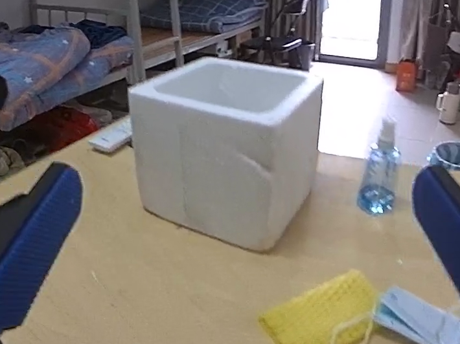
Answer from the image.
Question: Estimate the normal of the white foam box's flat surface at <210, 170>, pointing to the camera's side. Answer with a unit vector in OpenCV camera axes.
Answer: [-0.46, 0.46, -0.76]

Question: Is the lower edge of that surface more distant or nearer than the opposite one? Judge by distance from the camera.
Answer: more distant

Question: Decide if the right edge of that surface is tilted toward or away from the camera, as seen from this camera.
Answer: toward

